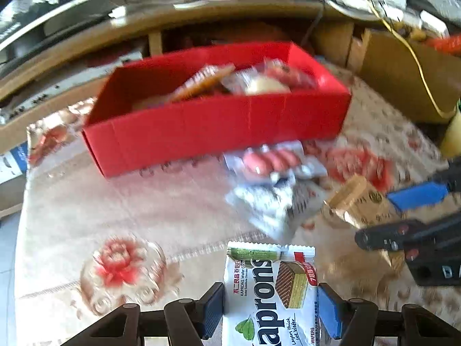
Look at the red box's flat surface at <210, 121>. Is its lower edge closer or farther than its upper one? farther
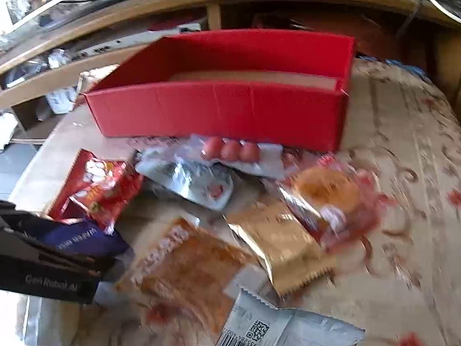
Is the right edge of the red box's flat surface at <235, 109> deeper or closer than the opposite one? closer
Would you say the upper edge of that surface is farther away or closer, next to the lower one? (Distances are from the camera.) closer
